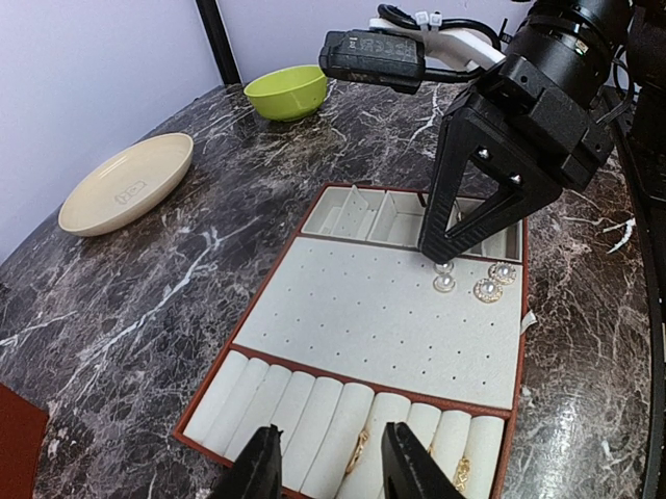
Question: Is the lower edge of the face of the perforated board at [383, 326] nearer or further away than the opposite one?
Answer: Nearer

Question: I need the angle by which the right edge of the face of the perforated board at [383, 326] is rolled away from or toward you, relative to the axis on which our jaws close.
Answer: Toward by 11 deg

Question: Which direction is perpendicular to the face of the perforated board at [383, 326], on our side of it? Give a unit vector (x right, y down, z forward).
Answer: [-0.19, -0.70, -0.69]

